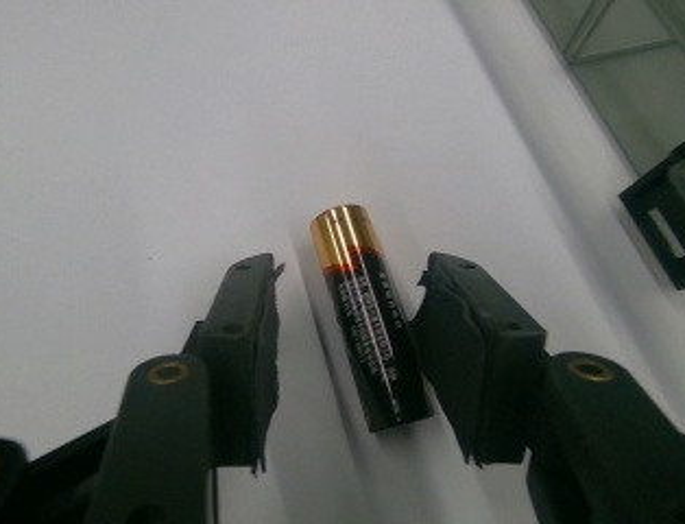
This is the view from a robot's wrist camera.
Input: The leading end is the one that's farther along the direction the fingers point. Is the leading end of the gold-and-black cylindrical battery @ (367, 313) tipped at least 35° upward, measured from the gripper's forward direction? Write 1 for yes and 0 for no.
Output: 1
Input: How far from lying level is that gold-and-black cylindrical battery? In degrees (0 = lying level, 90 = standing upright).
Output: 1°
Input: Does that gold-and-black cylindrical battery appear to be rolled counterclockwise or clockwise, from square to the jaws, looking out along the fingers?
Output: CCW
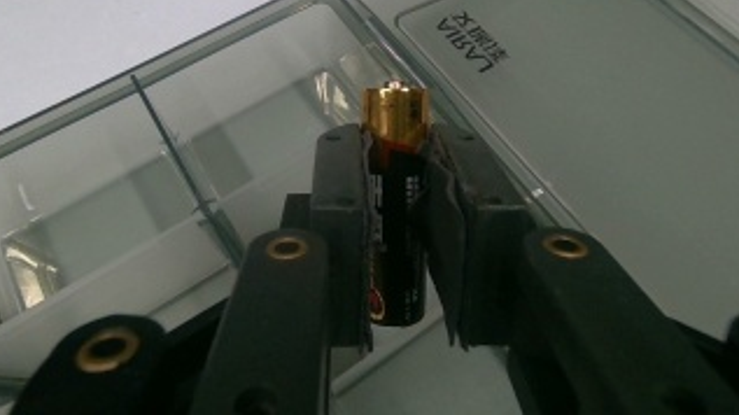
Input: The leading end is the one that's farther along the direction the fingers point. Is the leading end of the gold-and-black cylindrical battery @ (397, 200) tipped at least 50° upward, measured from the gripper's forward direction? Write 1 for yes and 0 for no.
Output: 1
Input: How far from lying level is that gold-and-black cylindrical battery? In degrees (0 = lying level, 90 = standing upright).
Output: 23°
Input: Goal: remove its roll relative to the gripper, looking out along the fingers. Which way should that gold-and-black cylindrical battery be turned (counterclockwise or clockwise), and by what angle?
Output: turn it 3° CW
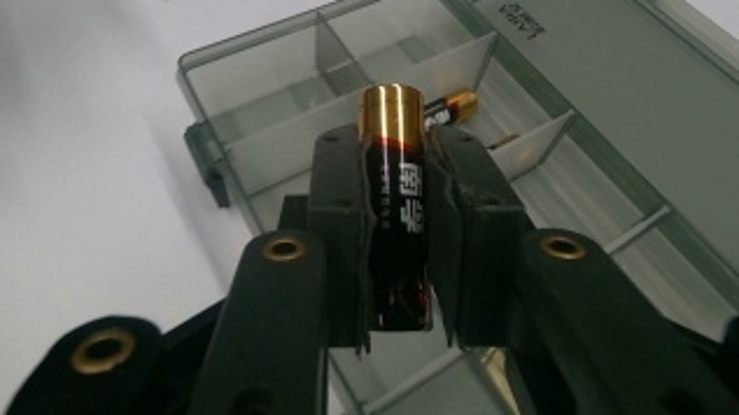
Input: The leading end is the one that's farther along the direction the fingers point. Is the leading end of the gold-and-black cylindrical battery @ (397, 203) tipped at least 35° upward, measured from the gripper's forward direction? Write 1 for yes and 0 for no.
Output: 1
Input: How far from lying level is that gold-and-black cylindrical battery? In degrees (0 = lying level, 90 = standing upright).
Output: 12°
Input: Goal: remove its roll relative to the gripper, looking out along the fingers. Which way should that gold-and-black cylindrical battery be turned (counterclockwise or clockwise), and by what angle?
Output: turn it 1° CW
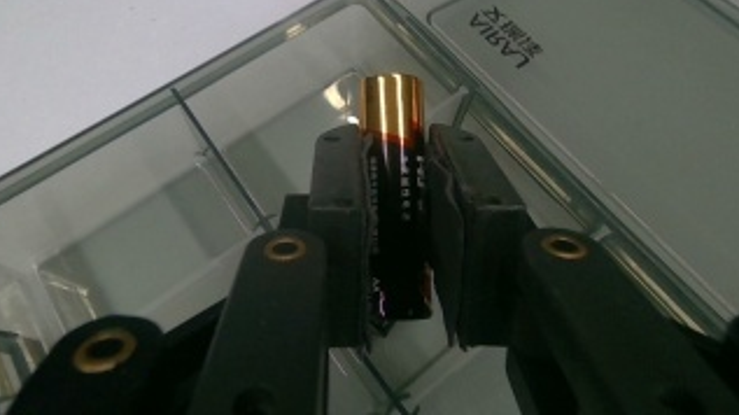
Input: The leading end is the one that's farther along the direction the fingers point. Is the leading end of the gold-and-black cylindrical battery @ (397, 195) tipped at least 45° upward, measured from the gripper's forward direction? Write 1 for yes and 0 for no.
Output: 1
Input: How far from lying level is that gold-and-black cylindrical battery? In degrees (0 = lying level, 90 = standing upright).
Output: 16°
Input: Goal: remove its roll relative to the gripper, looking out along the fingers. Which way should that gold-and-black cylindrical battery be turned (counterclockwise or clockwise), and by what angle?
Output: turn it 1° CW
